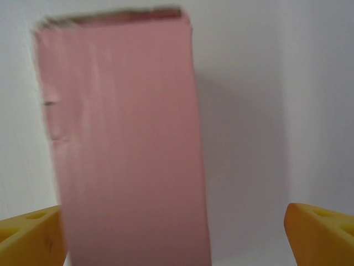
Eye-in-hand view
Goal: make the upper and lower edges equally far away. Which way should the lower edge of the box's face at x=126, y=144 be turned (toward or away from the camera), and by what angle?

turn it 10° toward the camera

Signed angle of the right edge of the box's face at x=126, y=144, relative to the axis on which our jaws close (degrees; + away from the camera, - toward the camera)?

2

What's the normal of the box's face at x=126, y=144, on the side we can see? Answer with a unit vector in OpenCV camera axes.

x=0.03, y=0.11, z=-0.99

